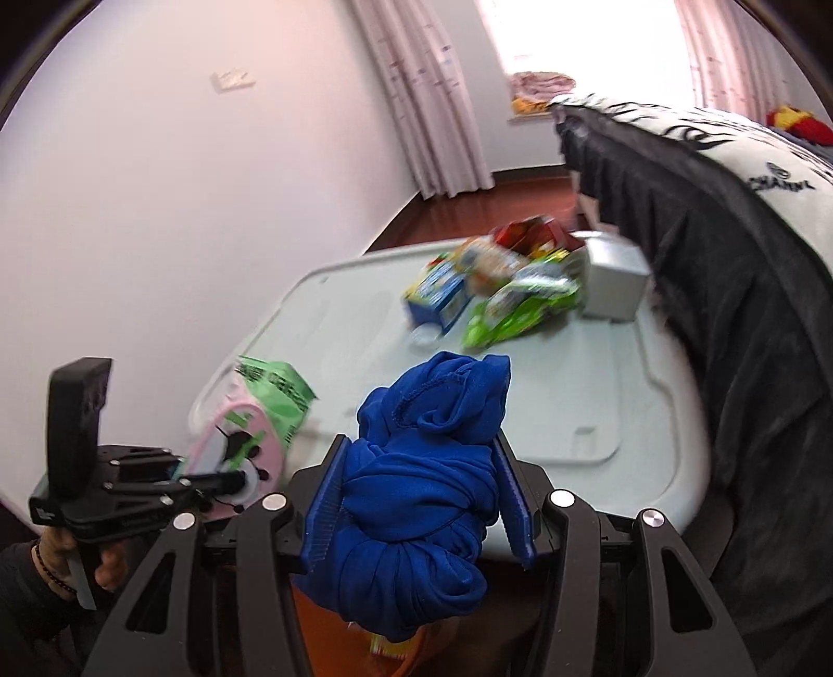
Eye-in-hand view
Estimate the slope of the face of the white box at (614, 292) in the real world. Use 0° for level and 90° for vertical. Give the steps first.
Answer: Normal (right, down, forward): [-0.33, 0.65, -0.69]
Up: [-0.31, -0.74, -0.59]
Result: 88°
